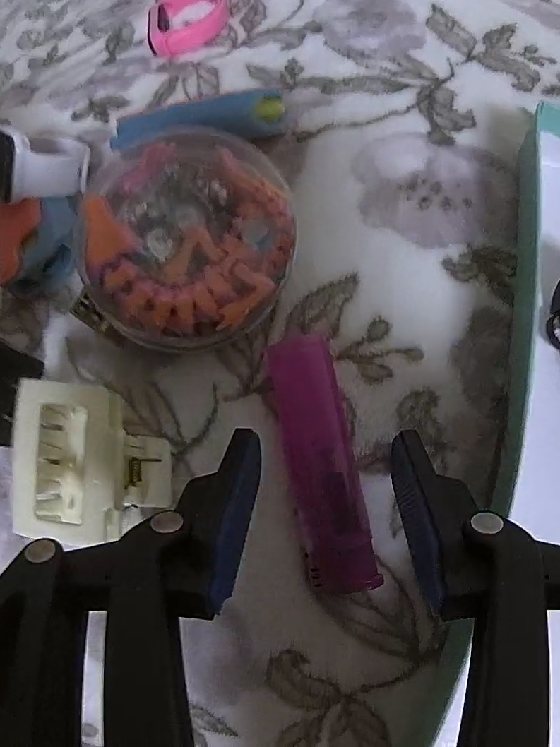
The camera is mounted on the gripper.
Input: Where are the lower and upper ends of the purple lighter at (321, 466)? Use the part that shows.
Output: (348, 594) and (295, 335)
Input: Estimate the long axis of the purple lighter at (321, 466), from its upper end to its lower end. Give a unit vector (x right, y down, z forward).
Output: x=0.18, y=0.97, z=-0.17
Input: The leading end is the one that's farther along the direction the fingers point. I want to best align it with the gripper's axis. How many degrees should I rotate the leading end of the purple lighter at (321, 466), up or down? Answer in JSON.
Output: {"turn": "down", "degrees": 60}
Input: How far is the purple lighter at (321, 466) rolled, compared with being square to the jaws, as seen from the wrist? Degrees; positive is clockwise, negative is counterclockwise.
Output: -13
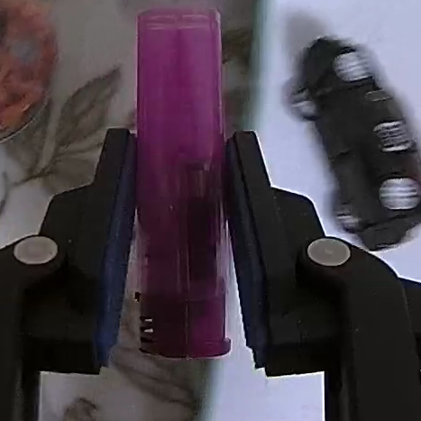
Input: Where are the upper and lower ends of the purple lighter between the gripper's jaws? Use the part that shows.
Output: (177, 8) and (184, 357)
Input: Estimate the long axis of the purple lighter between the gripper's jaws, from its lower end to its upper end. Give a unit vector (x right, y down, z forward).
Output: x=-0.03, y=-1.00, z=-0.03
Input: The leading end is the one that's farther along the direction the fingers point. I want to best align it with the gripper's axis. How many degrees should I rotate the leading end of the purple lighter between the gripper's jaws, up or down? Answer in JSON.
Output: {"turn": "down", "degrees": 55}
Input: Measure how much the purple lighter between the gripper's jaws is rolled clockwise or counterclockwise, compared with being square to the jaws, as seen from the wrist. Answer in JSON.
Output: {"direction": "counterclockwise", "degrees": 1}
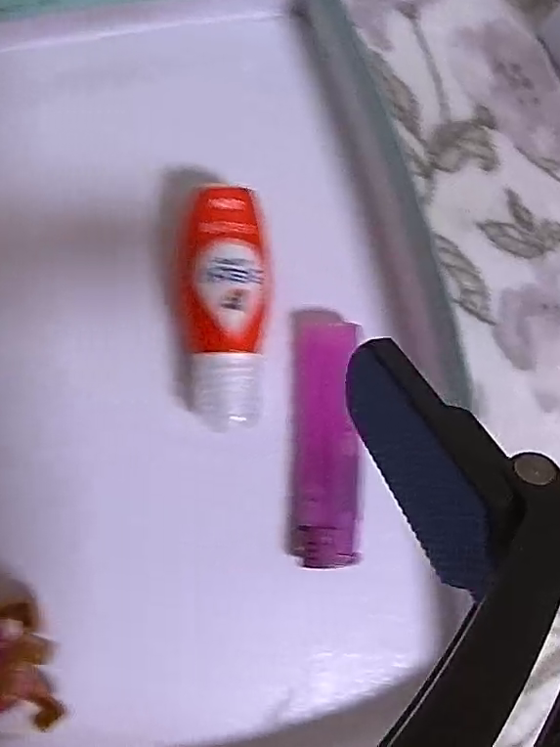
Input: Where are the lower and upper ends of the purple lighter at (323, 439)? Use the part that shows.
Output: (321, 568) and (318, 308)
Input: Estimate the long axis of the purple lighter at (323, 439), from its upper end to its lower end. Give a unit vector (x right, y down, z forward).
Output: x=0.04, y=0.99, z=-0.16
